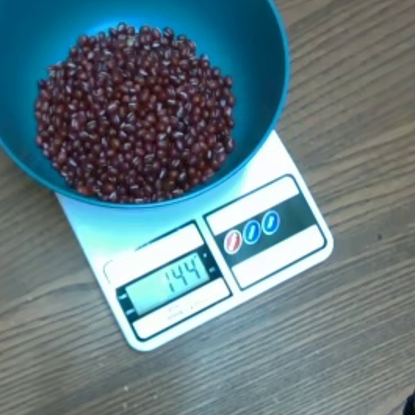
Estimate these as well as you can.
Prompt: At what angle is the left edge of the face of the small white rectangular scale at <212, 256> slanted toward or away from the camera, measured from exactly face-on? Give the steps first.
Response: Normal (right, down, forward): (0.14, -0.17, -0.98)
Result: toward the camera by 8 deg

